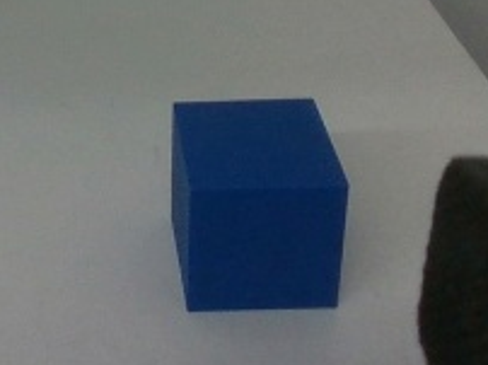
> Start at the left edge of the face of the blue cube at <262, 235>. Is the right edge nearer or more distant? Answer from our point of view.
More distant
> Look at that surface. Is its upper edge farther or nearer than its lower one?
Nearer
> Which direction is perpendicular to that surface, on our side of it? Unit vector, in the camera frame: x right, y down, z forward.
[0.18, 0.63, -0.75]
